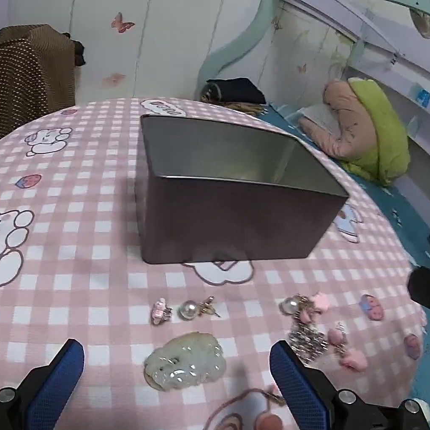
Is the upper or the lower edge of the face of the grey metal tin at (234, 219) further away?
lower

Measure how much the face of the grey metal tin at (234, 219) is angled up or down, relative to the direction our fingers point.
down by 39 degrees

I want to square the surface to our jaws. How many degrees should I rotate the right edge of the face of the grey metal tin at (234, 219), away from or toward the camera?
turn it toward the camera by 9 degrees

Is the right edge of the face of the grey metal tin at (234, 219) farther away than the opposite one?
yes

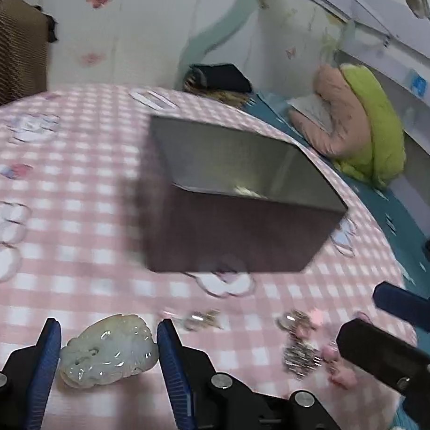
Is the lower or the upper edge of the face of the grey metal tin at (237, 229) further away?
lower

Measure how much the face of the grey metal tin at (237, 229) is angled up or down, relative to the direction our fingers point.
down by 35 degrees

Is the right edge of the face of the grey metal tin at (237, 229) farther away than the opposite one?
yes

